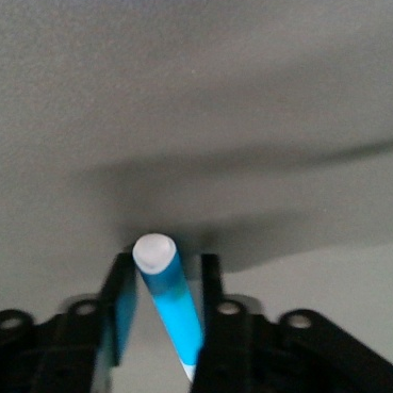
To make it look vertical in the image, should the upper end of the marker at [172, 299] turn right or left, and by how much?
Turn it right by 20 deg.
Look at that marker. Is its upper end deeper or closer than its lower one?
Closer.
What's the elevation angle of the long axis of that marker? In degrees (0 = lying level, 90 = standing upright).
8 deg.
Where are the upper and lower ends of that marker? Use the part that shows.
[148, 233] and [199, 373]
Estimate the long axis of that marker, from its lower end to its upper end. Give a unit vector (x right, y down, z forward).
[-0.18, -0.72, -0.66]
